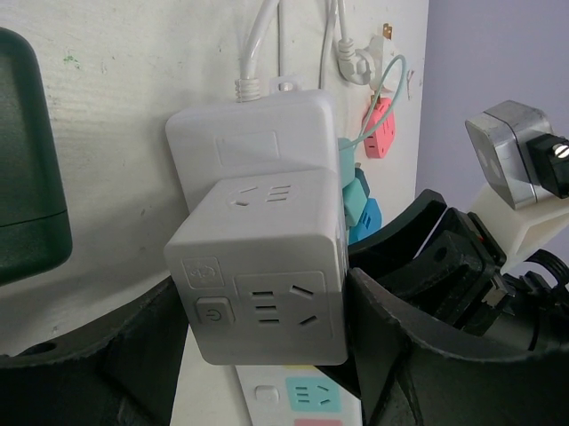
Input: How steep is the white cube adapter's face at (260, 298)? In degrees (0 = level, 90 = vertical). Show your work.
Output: Normal (right, down, forward): x=-0.08, y=0.40, z=-0.91
Up: x=0.83, y=0.10, z=-0.55
Result: 62 degrees.
